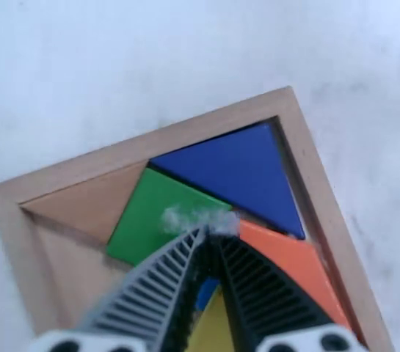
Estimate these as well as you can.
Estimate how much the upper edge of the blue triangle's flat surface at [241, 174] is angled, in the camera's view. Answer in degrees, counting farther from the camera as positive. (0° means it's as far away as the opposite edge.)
1

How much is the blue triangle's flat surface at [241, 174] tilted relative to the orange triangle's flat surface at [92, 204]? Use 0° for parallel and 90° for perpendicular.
6 degrees.

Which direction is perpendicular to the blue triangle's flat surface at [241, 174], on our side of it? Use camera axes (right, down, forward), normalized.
x=0.01, y=-0.01, z=-1.00

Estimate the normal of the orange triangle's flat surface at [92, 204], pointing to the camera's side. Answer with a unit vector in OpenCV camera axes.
x=0.02, y=0.10, z=-1.00

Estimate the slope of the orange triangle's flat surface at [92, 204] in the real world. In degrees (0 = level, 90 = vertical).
4 degrees.

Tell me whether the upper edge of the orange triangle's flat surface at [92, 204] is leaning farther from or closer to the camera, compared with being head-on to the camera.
Closer.

